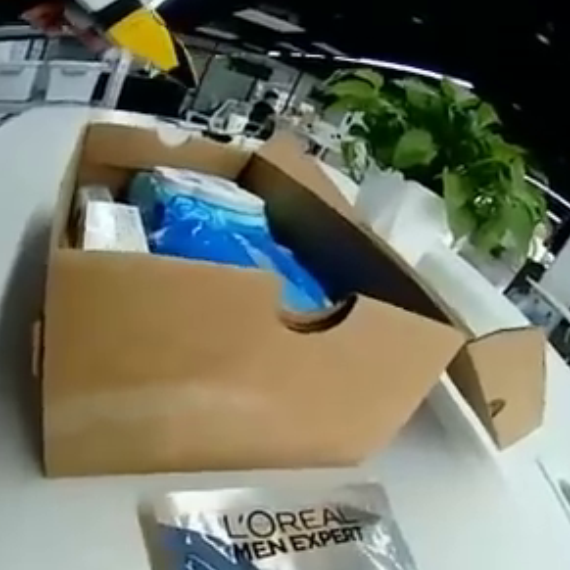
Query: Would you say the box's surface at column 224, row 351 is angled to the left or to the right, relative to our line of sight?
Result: right
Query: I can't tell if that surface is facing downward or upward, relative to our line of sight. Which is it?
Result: down
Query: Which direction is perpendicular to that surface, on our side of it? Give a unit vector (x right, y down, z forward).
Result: x=0.36, y=0.50, z=-0.79
